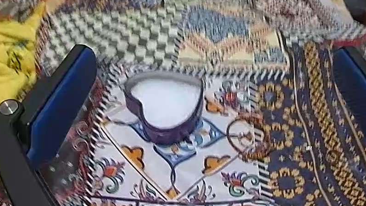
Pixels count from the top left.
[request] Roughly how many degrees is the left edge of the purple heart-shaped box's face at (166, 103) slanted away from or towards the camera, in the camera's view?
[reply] 1° towards
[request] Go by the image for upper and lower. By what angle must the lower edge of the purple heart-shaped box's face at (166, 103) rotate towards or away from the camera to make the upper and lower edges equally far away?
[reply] turn it 38° away from the camera
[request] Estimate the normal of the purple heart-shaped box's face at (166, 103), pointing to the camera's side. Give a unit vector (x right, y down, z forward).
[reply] x=0.04, y=-0.62, z=-0.78
